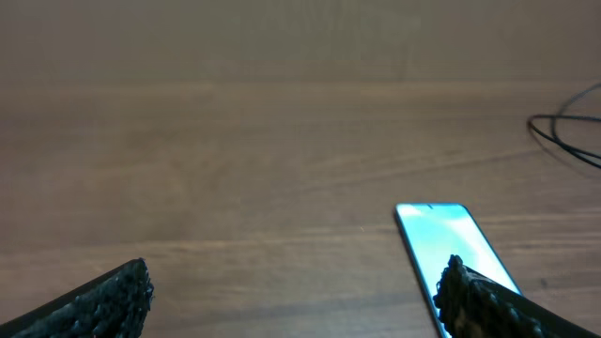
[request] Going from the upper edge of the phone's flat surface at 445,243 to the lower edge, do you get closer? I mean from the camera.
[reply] yes
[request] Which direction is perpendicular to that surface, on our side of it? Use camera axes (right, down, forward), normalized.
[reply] x=0.00, y=-0.79, z=-0.61
